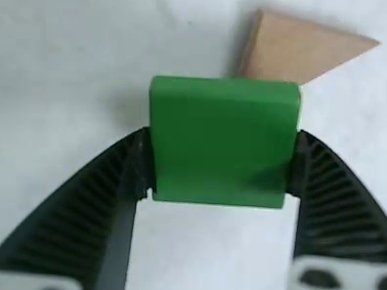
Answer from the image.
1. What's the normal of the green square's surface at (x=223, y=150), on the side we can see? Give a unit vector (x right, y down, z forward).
x=-0.10, y=0.57, z=-0.82
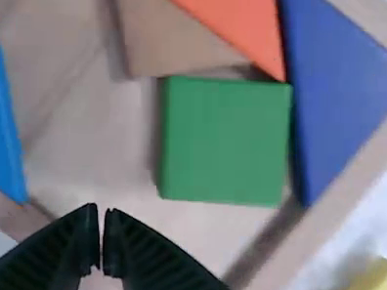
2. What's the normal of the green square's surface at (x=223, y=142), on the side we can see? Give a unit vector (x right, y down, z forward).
x=0.11, y=0.11, z=-0.99
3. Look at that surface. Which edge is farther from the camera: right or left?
Right.
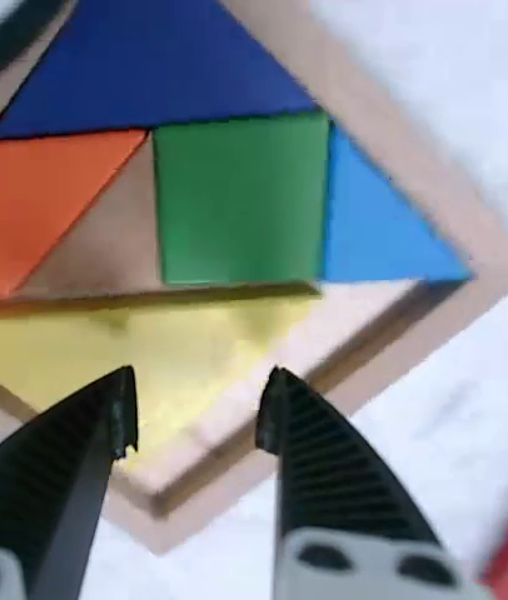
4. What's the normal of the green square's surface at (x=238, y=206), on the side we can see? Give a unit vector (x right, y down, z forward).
x=0.16, y=0.39, z=-0.91
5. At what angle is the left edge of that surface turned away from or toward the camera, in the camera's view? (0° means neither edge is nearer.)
8° toward.
